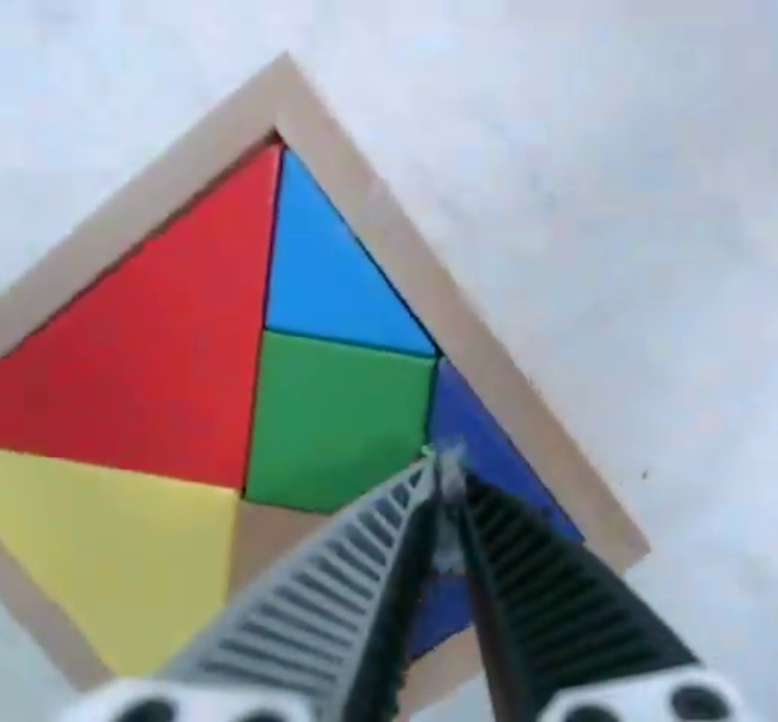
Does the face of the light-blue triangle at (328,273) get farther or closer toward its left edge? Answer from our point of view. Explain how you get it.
Normal (right, down, forward): (-0.17, 0.15, -0.97)
Result: Farther.
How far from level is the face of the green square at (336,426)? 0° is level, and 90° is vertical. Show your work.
Normal (right, down, forward): (-0.16, 0.16, -0.97)
Up: (-0.17, 0.16, -0.97)
Result: 1 degree.
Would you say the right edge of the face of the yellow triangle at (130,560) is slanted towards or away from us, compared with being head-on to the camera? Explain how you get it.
Normal (right, down, forward): (-0.19, 0.17, -0.97)
Result: Towards.
